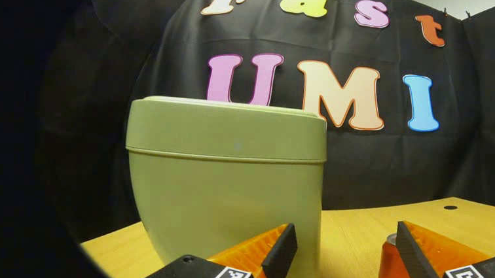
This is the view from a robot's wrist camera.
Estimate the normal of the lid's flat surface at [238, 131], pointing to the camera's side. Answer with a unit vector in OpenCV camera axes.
x=0.03, y=0.04, z=-1.00
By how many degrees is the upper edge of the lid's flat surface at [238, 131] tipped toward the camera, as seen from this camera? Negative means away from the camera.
0
